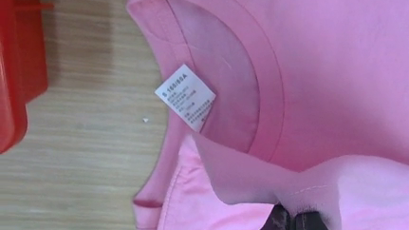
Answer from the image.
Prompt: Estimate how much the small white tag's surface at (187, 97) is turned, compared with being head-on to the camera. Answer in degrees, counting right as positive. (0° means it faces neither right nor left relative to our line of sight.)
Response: -8

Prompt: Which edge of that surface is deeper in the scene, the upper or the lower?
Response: lower

